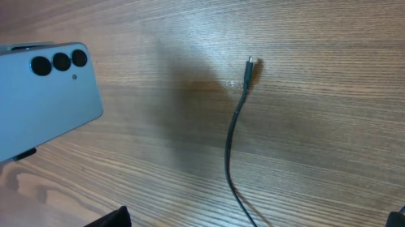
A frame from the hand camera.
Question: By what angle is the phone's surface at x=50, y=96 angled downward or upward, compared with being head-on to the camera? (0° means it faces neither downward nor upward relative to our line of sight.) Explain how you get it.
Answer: Normal (right, down, forward): [0.85, 0.12, -0.51]
Result: Downward by 6 deg

